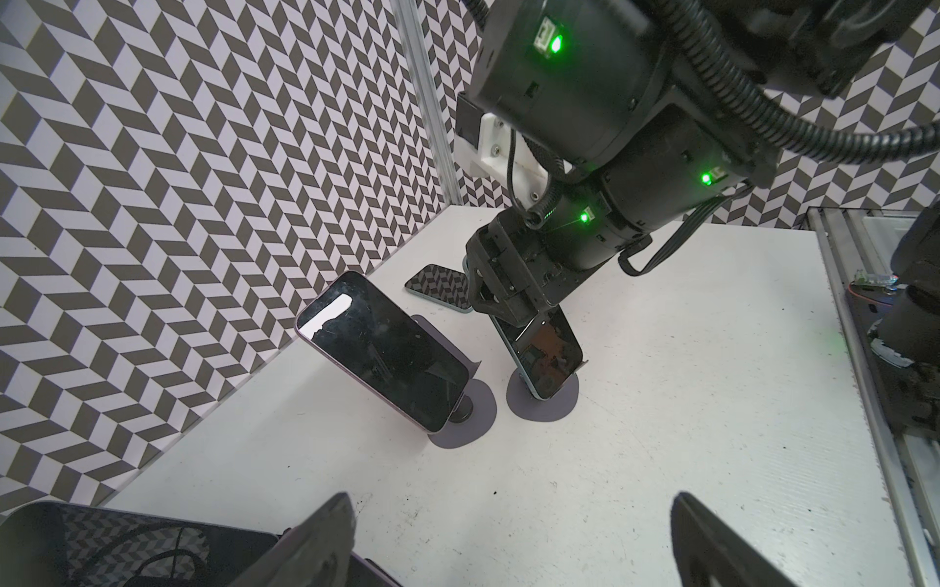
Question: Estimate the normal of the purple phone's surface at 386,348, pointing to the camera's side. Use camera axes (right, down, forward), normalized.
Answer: x=0.50, y=-0.34, z=-0.80

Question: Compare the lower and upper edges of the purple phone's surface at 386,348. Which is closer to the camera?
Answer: lower

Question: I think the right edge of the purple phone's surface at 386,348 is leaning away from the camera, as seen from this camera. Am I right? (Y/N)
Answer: Y

